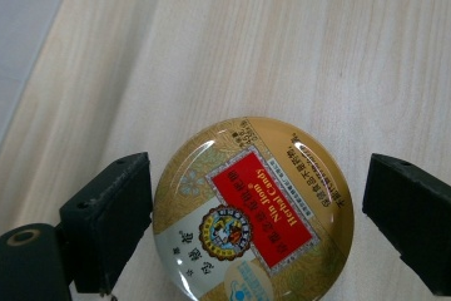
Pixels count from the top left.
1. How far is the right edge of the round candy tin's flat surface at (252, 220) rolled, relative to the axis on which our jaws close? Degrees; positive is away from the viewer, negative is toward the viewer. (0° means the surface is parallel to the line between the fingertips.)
1
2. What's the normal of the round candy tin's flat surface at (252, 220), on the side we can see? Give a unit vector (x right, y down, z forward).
[-0.01, -0.19, -0.98]
